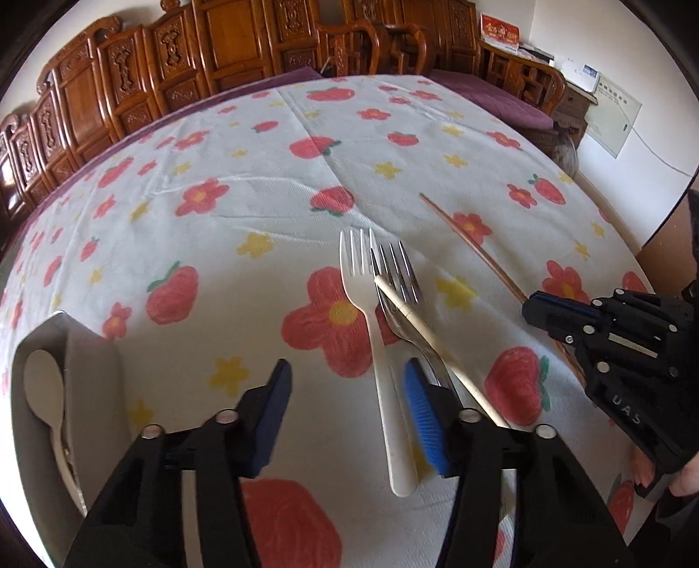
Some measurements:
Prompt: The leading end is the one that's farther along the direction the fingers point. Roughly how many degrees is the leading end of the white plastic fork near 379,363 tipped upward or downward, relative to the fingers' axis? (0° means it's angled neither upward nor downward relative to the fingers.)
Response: Upward by 47 degrees.

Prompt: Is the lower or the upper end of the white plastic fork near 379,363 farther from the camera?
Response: The upper end.

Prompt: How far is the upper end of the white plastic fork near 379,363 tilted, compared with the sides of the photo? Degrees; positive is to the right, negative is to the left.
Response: -13

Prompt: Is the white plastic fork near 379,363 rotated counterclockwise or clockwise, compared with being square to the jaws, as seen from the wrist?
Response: Counterclockwise.

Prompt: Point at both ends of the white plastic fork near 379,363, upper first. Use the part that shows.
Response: 348,229 and 408,496

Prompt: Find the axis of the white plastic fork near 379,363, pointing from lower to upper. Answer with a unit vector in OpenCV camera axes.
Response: x=-0.18, y=-0.85, z=0.50

